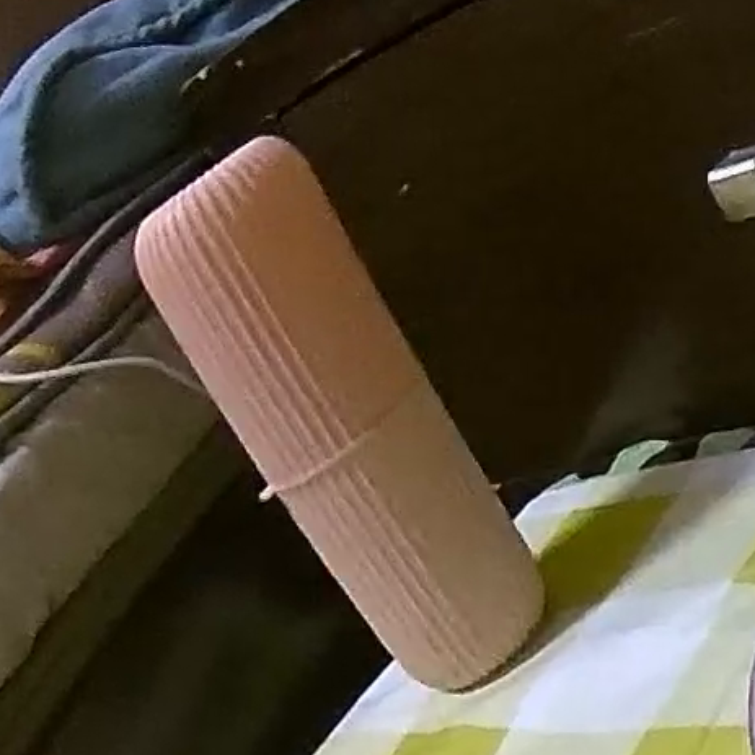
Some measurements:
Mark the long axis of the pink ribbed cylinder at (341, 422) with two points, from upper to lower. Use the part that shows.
(197, 177) and (503, 664)

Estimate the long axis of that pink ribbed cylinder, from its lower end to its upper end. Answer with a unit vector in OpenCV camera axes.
x=-0.54, y=-0.82, z=-0.19

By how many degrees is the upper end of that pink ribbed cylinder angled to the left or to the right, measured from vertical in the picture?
32° left.

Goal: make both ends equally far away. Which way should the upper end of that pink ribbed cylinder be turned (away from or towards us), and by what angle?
Turn it 13° away from us.

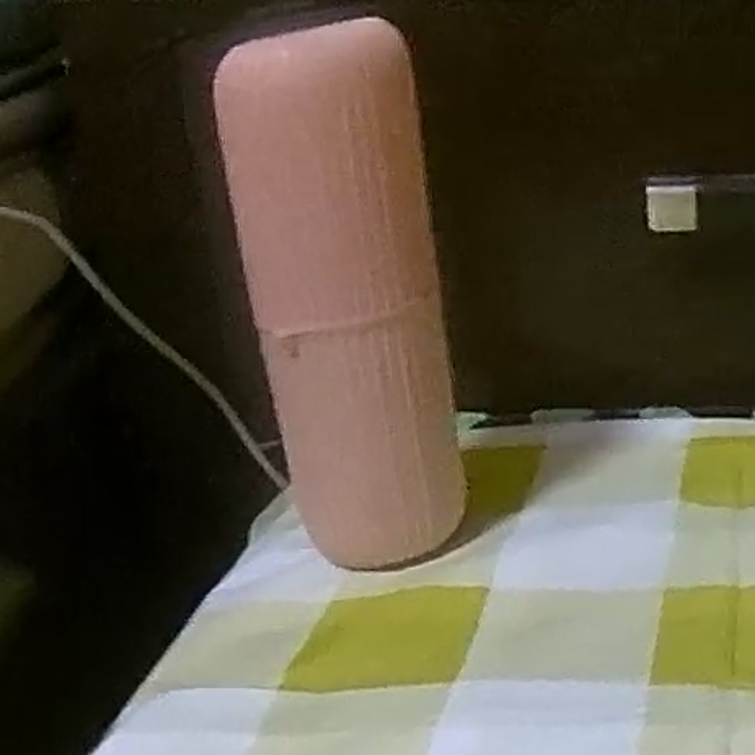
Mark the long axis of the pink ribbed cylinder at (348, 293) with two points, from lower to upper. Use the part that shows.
(395, 566) and (311, 26)

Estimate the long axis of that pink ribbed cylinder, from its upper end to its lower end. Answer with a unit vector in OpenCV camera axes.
x=0.17, y=0.93, z=0.31

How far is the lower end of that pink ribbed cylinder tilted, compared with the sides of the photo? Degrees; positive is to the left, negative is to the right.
-9

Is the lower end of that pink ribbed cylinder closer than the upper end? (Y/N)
N

